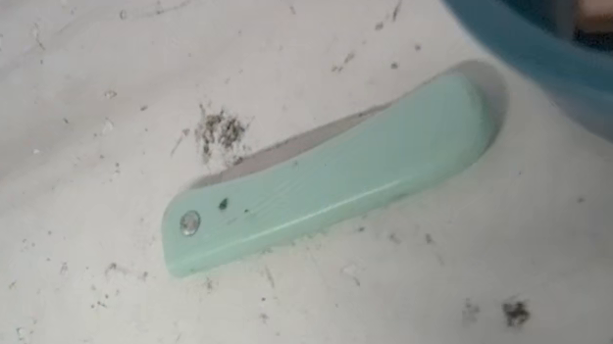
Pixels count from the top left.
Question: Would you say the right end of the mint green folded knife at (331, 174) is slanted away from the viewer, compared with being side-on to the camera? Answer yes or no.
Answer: No

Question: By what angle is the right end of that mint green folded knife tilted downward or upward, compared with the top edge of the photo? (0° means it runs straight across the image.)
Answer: Up by 22°

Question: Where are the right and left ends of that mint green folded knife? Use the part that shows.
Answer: (510, 101) and (157, 245)

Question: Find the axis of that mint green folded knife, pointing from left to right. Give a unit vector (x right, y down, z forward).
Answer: x=0.88, y=-0.34, z=-0.33

